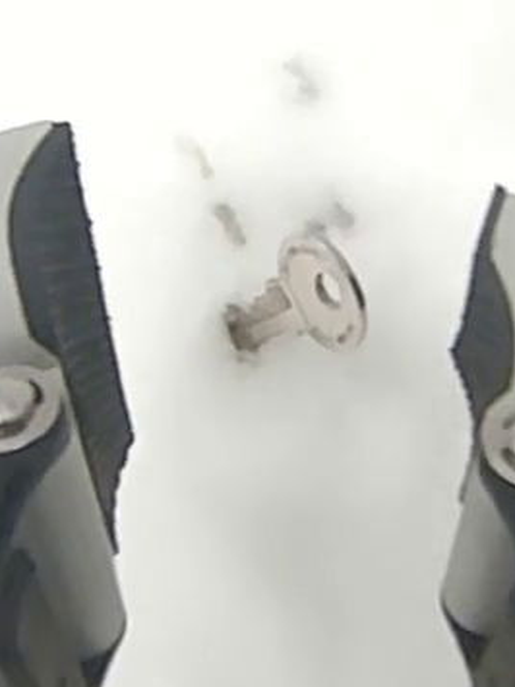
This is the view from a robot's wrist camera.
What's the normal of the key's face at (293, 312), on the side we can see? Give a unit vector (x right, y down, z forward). (-0.28, -0.01, -0.96)
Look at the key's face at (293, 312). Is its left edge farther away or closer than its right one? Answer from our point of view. farther away
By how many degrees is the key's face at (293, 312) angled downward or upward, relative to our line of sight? up by 2 deg
